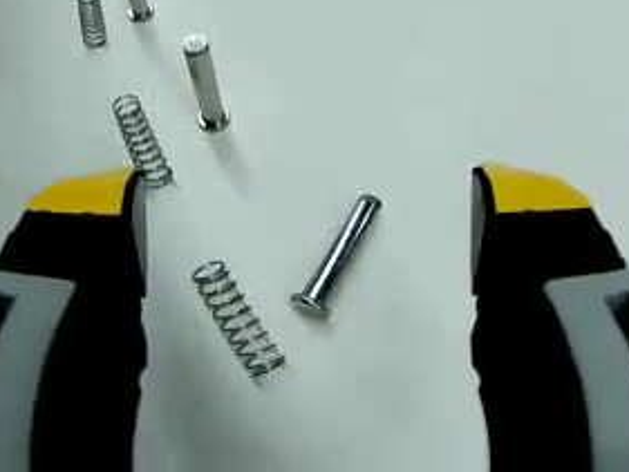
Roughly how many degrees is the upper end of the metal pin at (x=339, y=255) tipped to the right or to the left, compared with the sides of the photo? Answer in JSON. {"direction": "right", "degrees": 30}
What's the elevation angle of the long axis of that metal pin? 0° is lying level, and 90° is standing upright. 3 degrees
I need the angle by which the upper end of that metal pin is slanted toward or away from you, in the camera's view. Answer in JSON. {"direction": "away", "degrees": 22}
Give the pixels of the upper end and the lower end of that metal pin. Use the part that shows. (x=372, y=195) and (x=304, y=312)
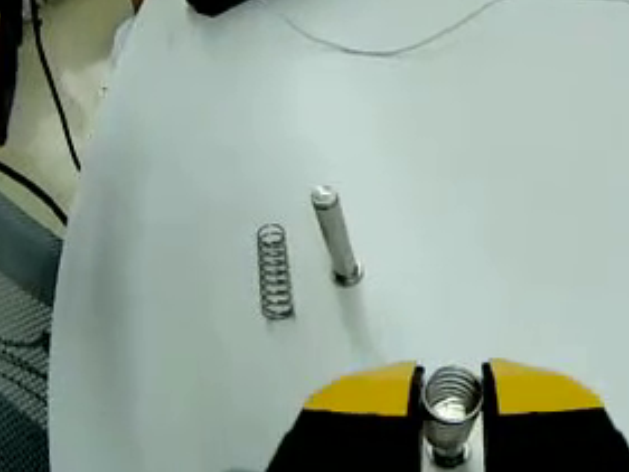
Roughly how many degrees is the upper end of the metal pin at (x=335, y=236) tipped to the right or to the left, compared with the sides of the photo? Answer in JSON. {"direction": "left", "degrees": 17}
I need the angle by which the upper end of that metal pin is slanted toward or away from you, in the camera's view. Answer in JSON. {"direction": "toward", "degrees": 50}
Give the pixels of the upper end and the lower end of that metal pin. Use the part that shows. (x=321, y=186) and (x=351, y=285)
